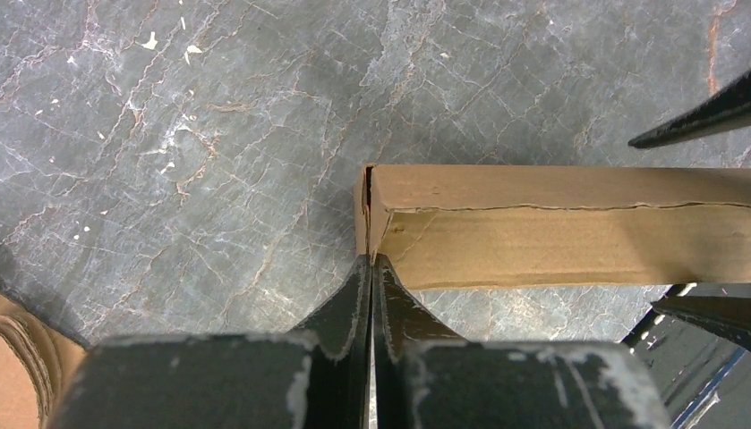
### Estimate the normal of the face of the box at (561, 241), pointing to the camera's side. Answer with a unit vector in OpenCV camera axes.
[0.08, 0.20, -0.98]

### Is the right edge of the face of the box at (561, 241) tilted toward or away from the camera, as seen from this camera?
away from the camera

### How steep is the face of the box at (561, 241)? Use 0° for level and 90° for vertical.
14°

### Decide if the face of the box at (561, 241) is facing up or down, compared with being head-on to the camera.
down

